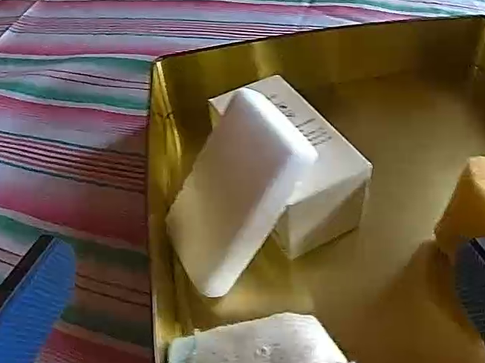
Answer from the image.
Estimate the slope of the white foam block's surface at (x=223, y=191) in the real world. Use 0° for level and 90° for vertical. 51°
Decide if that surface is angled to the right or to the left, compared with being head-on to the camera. left
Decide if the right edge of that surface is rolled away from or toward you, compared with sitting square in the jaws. toward
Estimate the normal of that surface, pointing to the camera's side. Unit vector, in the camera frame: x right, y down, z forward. (-0.71, -0.06, -0.71)
